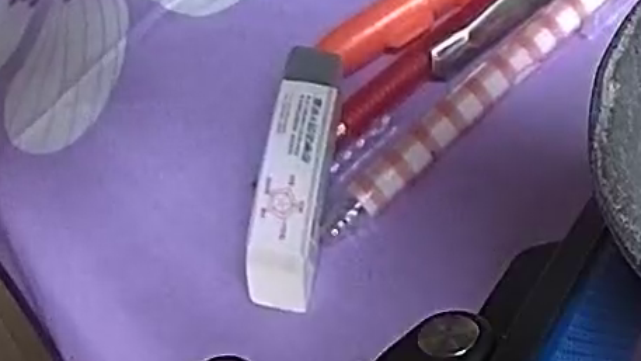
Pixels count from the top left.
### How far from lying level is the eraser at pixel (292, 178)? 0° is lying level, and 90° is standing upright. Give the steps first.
Ends: upper (318, 49); lower (275, 309)
Axis, lower to upper (right, down, forward): [0.19, -0.93, 0.33]
Up: [-0.41, -0.61, -0.68]
Result: 15°

